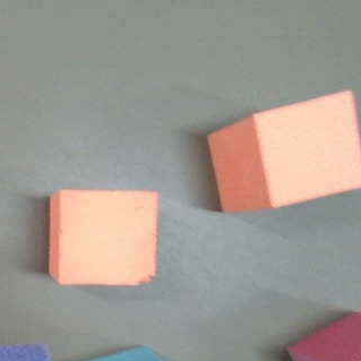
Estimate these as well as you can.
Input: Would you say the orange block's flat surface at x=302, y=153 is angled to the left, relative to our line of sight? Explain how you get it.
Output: Normal (right, down, forward): [0.35, -0.11, -0.93]
Result: no
